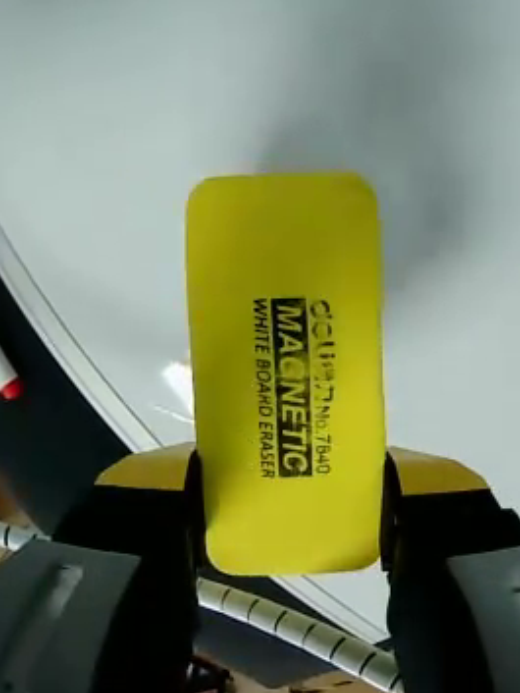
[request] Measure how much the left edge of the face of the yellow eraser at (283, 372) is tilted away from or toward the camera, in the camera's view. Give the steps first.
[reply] Normal (right, down, forward): [-0.07, 0.07, -1.00]
Result: 1 deg away.
